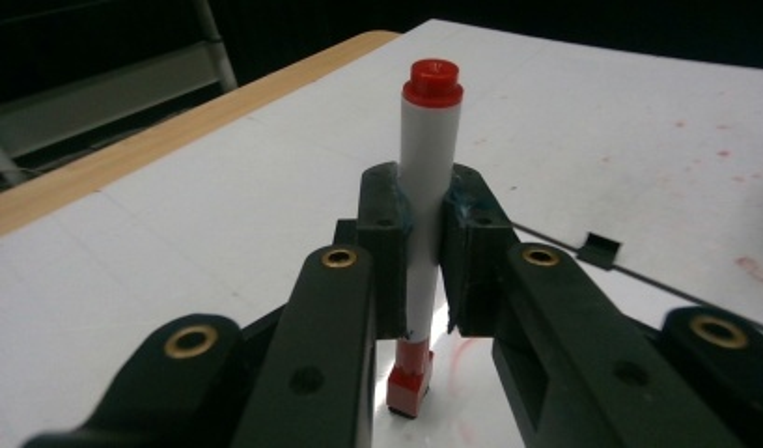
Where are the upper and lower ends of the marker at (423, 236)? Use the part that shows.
(434, 60) and (411, 416)
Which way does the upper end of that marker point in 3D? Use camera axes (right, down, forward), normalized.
(0.01, -0.87, -0.49)
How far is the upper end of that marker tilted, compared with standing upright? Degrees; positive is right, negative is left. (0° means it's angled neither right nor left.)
5
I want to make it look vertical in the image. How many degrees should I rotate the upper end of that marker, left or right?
Turn it 4 degrees left.
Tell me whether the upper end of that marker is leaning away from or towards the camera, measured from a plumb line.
Away.
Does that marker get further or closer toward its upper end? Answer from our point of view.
Closer.
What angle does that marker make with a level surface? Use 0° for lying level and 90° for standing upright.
76 degrees.
